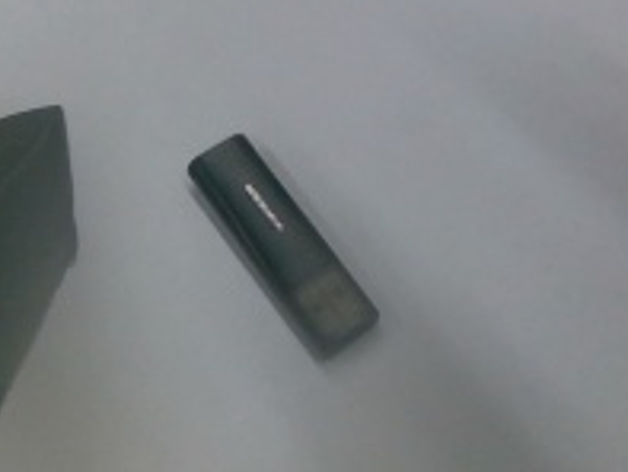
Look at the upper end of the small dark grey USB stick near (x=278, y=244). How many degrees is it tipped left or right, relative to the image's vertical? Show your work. Ends: upper (x=209, y=149); lower (x=350, y=343)
Result: Left by 36 degrees.
